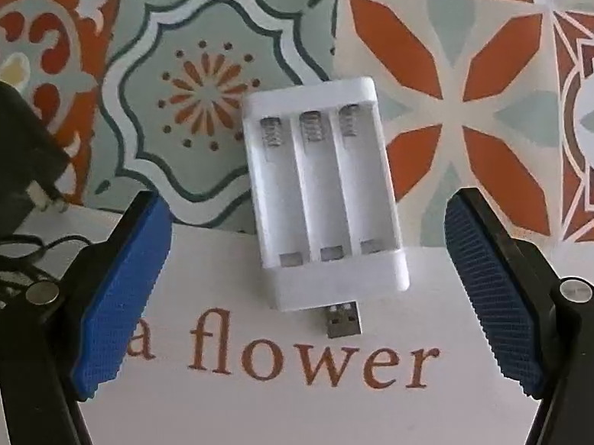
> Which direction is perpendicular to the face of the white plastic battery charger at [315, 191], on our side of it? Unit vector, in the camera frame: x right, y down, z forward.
(-0.07, 0.07, -0.99)
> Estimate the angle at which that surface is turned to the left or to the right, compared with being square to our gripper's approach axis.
4 degrees left
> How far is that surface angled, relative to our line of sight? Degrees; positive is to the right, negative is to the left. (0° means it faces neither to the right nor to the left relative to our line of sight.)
-2
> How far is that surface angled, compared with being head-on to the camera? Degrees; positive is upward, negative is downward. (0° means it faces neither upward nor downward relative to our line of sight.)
0
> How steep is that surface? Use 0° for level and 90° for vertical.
4 degrees
